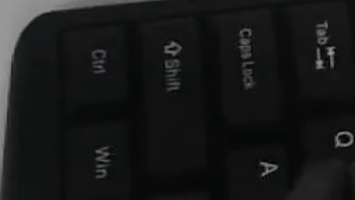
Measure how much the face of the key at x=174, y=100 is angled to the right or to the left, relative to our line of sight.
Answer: left by 17°
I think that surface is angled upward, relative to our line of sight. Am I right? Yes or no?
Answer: yes
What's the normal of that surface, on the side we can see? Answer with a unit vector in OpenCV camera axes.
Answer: [-0.28, -0.17, -0.94]
